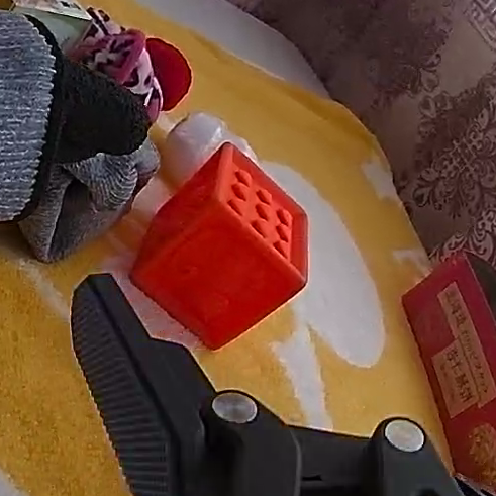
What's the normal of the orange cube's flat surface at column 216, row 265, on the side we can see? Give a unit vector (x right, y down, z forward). [-0.05, 0.53, -0.85]
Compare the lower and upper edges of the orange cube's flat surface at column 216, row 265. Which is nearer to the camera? Upper
